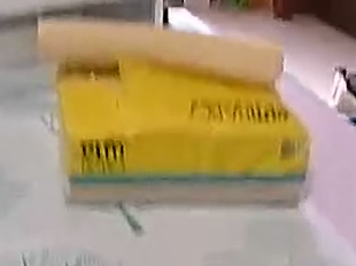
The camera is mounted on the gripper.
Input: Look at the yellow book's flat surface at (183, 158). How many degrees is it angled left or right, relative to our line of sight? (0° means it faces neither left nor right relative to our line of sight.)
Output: right by 12°
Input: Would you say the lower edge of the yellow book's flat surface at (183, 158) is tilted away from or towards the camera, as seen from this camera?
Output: away from the camera
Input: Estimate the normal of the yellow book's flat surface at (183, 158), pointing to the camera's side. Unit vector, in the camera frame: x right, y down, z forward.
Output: (0.18, 0.44, -0.88)
